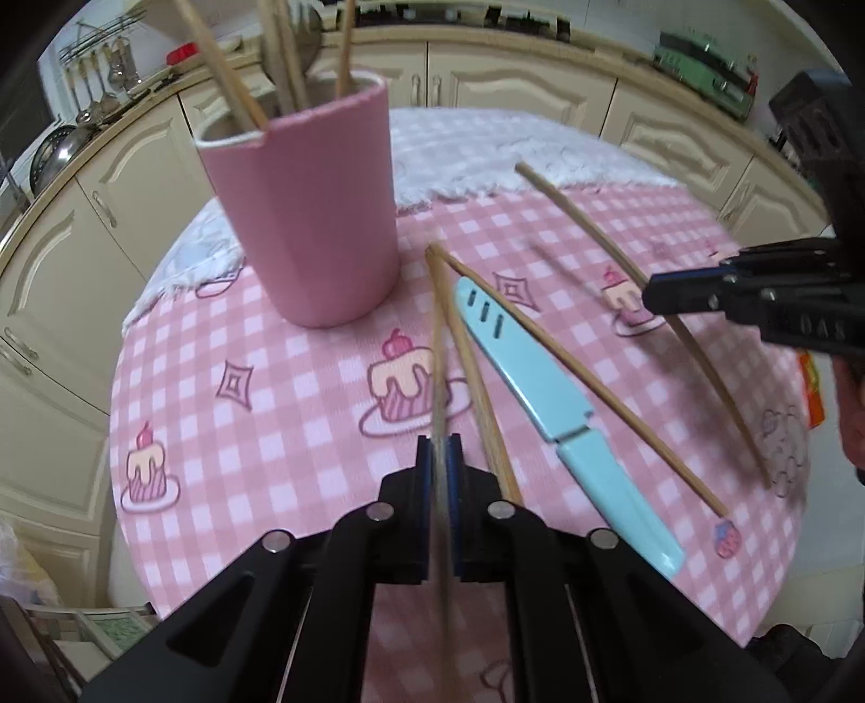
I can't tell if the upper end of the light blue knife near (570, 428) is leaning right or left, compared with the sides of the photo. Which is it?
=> Left.
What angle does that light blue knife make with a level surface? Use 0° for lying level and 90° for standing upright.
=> 1 degree.
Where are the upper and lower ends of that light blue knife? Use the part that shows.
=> (455, 283) and (669, 578)
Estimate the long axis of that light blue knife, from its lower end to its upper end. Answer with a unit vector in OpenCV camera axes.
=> [-0.51, -0.74, 0.43]
